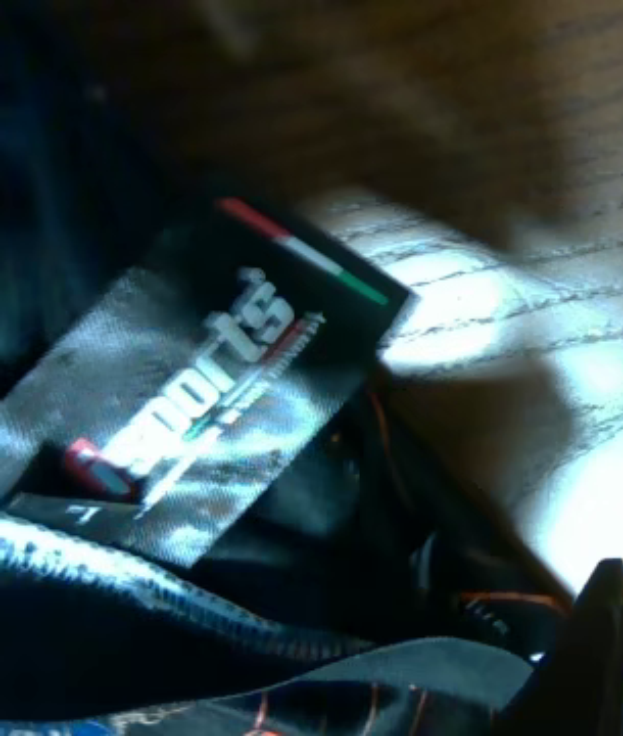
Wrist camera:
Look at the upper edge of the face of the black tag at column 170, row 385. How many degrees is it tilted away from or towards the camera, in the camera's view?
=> 22° towards
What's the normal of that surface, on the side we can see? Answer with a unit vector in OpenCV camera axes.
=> x=-0.05, y=0.34, z=-0.94
